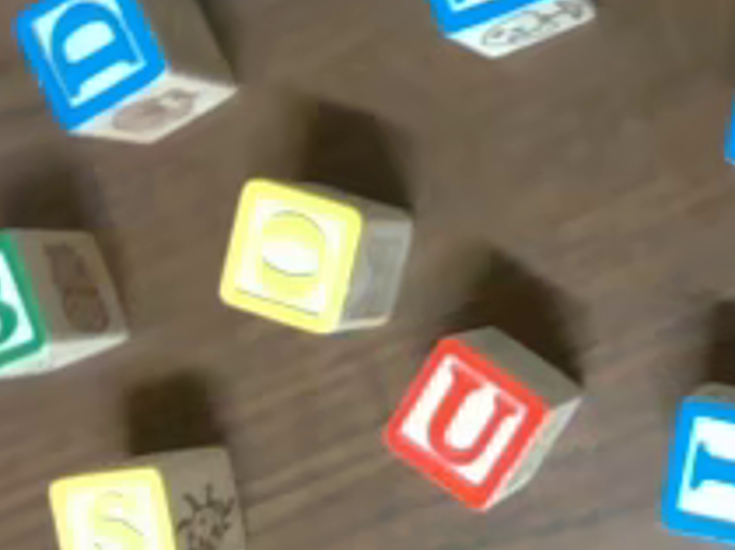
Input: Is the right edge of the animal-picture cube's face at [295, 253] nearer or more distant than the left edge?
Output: Nearer
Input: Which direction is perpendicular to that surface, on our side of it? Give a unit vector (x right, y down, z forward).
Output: (-0.43, 0.04, -0.90)
